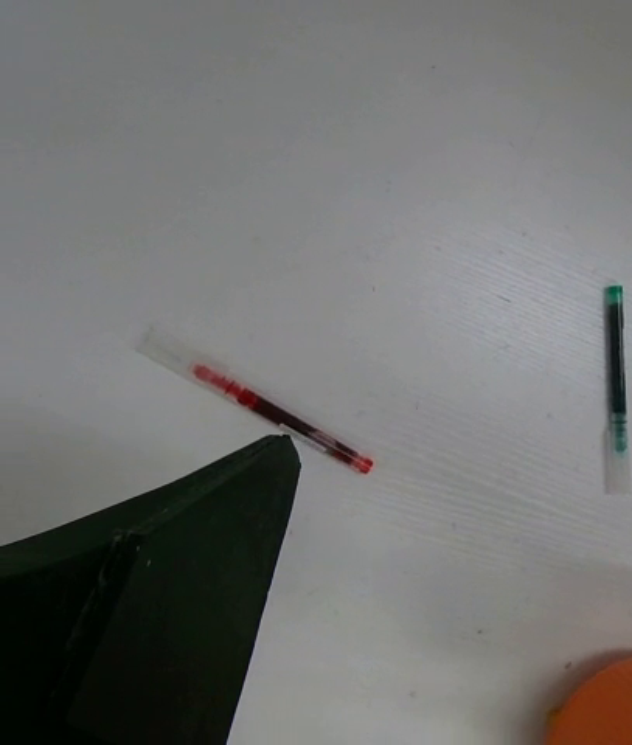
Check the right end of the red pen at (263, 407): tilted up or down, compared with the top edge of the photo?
down
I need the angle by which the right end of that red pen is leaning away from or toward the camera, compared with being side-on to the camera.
4 deg toward the camera
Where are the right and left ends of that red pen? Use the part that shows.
(371, 469) and (144, 338)
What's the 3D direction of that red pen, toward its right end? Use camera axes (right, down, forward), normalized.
(0.85, 0.53, -0.02)
